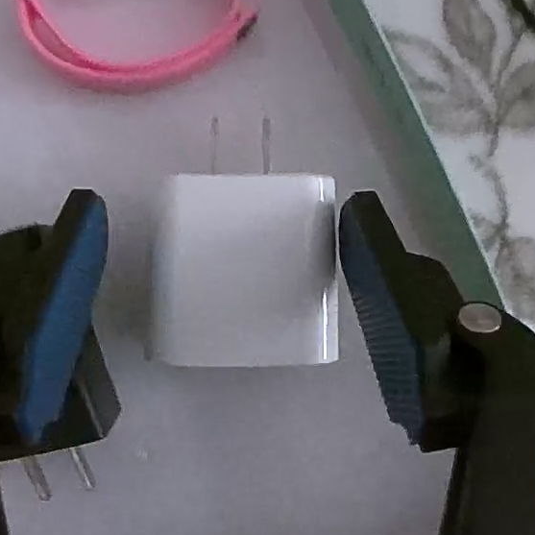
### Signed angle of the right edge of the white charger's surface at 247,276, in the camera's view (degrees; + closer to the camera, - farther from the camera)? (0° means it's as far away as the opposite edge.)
-2

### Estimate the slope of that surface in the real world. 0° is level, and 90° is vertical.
1 degree

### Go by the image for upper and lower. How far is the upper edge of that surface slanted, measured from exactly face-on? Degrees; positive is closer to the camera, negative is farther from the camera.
2

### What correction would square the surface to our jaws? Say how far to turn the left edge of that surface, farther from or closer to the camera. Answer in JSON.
{"turn": "closer", "degrees": 1}

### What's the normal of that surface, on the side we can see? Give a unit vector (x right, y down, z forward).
(0.07, 0.02, -1.00)

